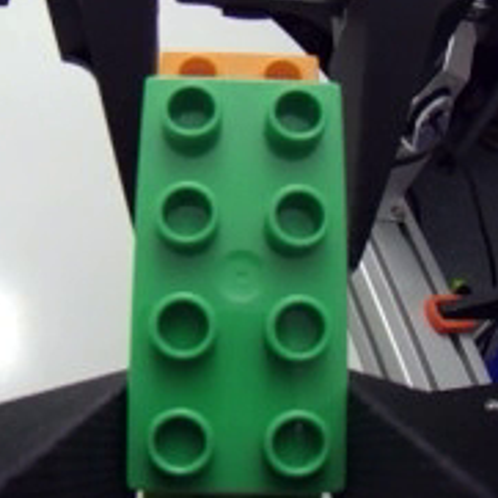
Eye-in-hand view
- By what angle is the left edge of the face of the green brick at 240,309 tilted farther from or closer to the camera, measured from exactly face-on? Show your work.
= Normal (right, down, forward): (0.02, -0.21, -0.98)
Result: 1 degree closer
